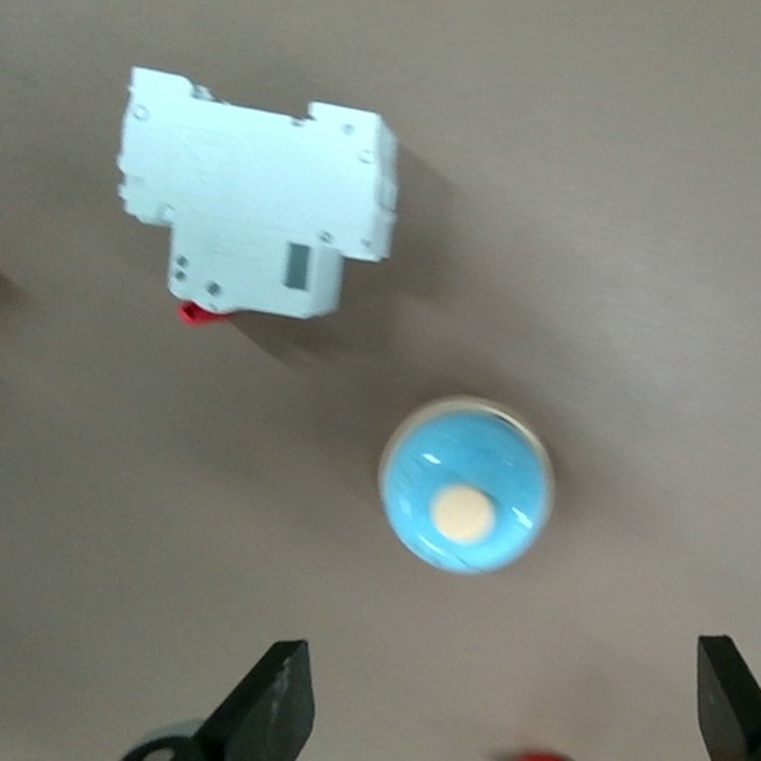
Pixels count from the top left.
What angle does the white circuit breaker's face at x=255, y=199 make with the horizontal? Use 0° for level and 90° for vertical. 2°.
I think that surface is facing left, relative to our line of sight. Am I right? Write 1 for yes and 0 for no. 1
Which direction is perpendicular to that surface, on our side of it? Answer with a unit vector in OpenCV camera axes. (-0.15, 0.17, -0.97)
